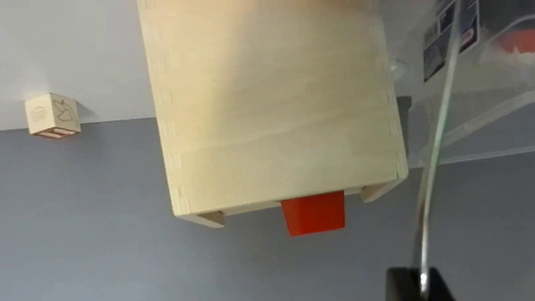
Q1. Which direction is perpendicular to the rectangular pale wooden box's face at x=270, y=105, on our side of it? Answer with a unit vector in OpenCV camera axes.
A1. [-0.10, -0.21, -0.97]

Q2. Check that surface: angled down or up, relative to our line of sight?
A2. Up.

